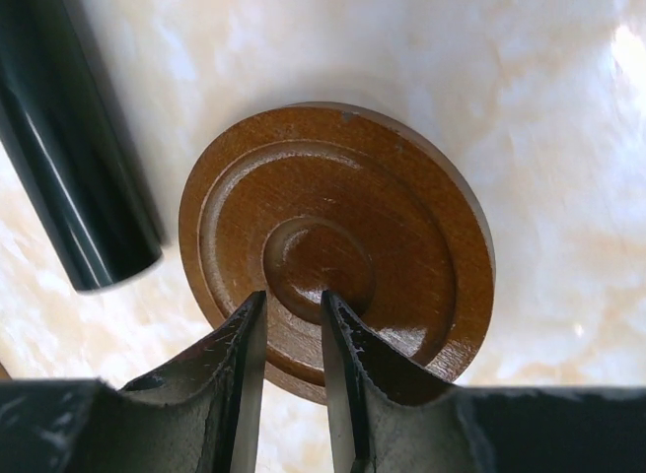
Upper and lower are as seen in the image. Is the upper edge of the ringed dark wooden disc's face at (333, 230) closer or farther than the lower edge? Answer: closer
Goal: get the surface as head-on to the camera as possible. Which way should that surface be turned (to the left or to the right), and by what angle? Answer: turn it to the right by 24°
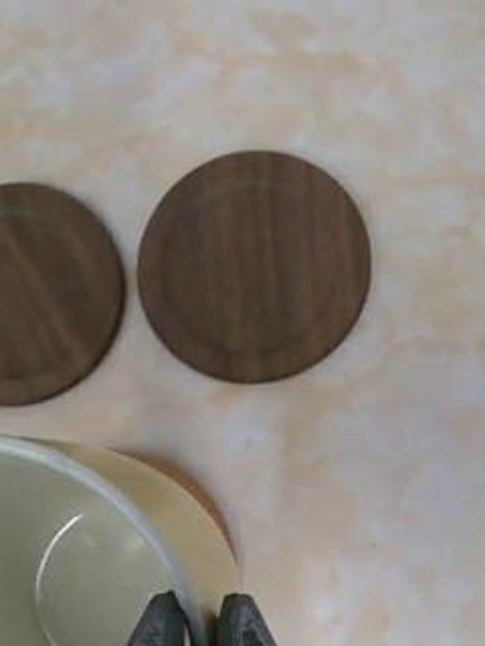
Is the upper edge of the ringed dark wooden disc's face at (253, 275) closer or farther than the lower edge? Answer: farther
